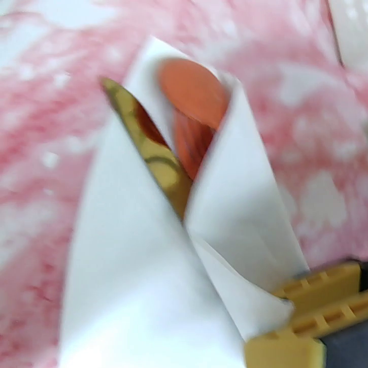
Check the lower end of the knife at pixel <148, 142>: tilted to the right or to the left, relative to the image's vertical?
right
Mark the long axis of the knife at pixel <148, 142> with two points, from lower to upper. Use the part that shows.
<193, 212> and <109, 73>
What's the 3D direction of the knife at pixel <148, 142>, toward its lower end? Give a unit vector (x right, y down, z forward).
[0.55, 0.82, 0.14]
